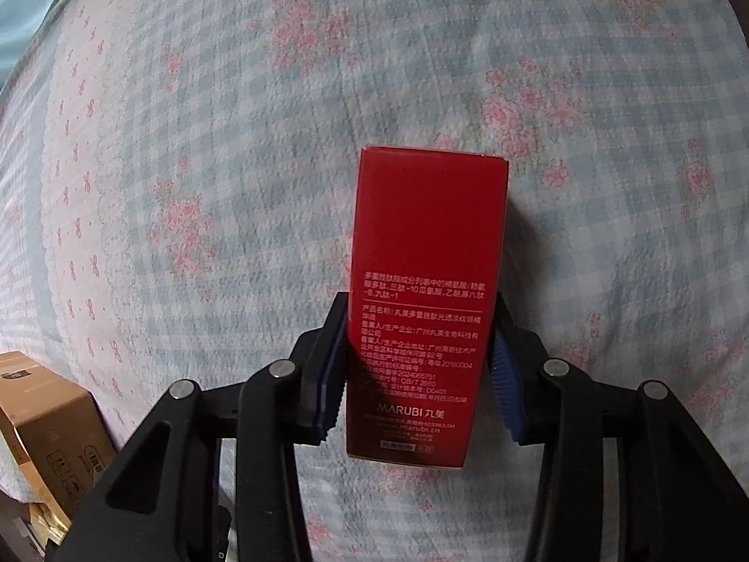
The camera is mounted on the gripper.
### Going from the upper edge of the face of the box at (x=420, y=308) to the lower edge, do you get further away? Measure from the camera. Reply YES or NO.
YES

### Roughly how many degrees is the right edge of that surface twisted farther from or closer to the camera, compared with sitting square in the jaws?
4 degrees closer to the camera

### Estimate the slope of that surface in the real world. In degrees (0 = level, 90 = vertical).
4 degrees

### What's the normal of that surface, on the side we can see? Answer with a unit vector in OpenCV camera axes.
x=-0.18, y=0.19, z=-0.96

